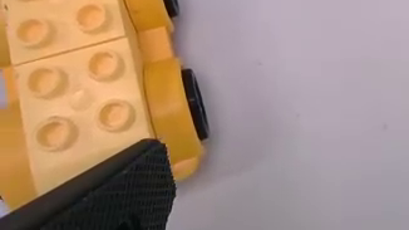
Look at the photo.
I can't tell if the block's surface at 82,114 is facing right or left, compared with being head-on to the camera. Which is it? Left
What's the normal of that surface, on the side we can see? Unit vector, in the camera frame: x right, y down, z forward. (-0.08, -0.09, -0.99)
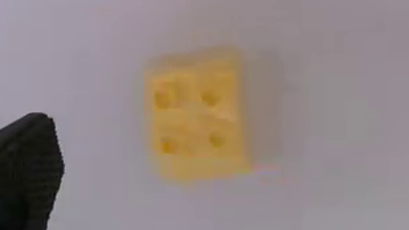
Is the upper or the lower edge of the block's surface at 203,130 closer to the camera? Upper
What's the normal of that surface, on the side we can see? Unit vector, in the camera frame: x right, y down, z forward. (-0.13, 0.38, -0.92)
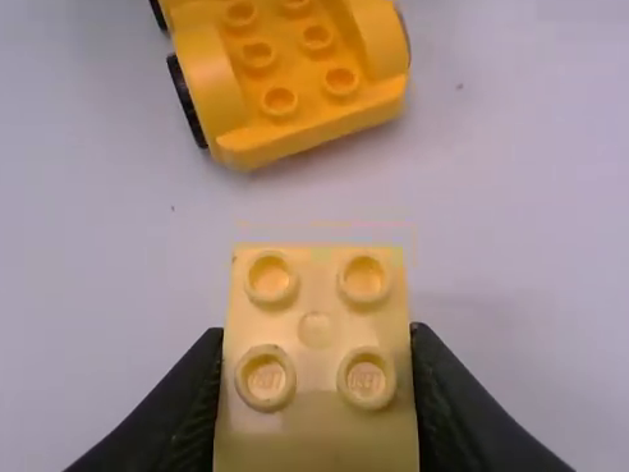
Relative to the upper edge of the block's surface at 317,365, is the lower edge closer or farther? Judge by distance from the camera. Closer
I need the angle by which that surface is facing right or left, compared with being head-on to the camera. Left by 1°
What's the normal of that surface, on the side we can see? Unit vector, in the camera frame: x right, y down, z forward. (-0.02, -0.39, -0.92)
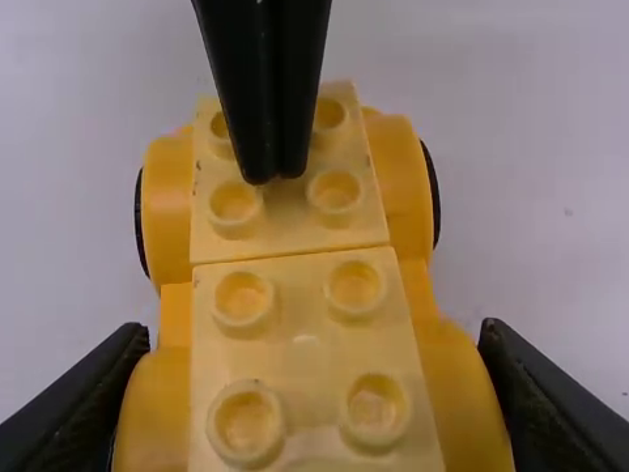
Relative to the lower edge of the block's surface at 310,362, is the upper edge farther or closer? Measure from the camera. Farther
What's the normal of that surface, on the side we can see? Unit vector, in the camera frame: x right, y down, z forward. (-0.06, -0.47, -0.88)
